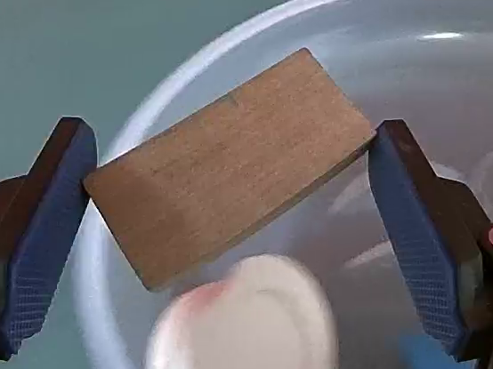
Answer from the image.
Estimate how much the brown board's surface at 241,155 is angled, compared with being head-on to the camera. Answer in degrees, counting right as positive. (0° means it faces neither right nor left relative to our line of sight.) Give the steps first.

Normal (right, down, forward): [0.00, -0.29, -0.96]
Result: -1

